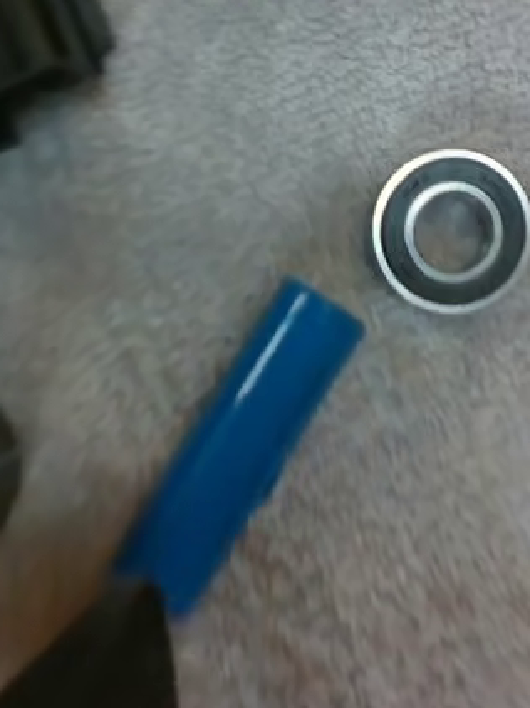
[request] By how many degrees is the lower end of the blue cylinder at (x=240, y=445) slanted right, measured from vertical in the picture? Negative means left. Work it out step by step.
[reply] Ends: lower (x=146, y=599); upper (x=330, y=300)
Result: -32
